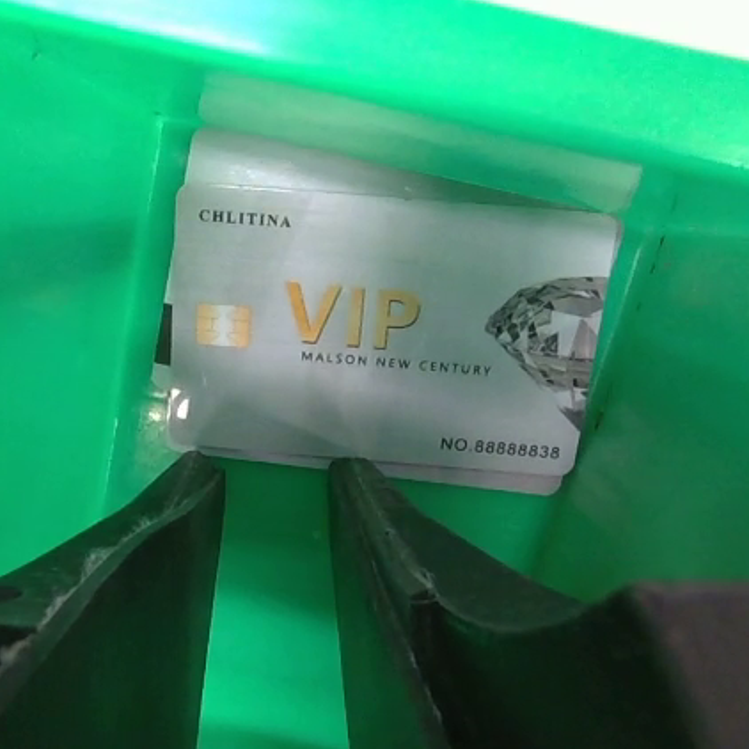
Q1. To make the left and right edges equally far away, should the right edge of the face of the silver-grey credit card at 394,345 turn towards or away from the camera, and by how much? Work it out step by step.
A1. Normal (right, down, forward): x=0.07, y=0.25, z=-0.97
Result: Turn it towards the camera by 6 degrees.

